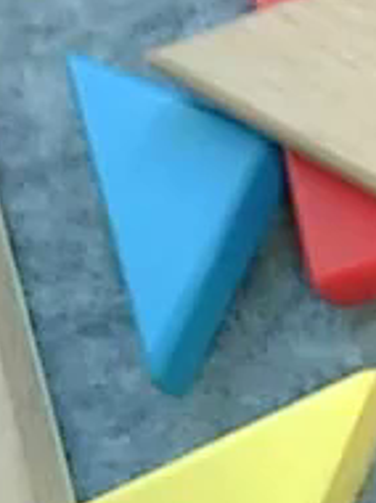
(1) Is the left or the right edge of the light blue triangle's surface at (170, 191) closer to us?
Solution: right
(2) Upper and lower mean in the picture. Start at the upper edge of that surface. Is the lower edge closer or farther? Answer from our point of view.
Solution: closer
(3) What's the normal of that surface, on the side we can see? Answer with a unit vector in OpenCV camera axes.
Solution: [-0.49, -0.33, -0.81]
